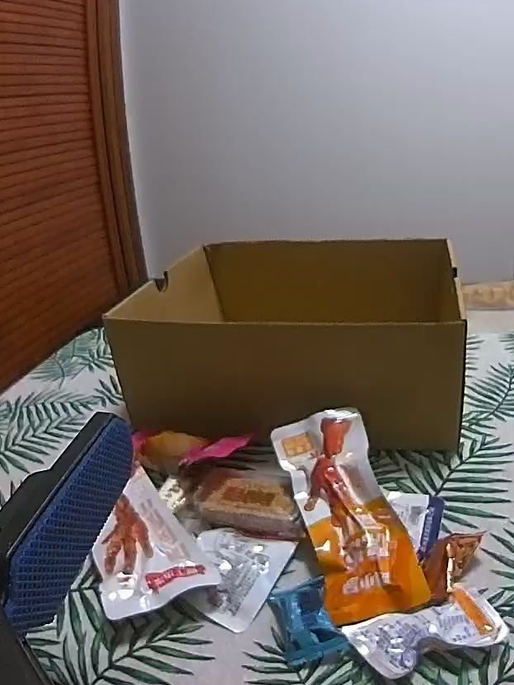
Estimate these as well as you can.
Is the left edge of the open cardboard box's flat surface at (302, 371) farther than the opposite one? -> Yes
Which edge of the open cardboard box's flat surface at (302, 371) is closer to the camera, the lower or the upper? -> Upper
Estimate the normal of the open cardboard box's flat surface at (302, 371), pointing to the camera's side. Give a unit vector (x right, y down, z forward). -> x=-0.28, y=0.49, z=-0.83
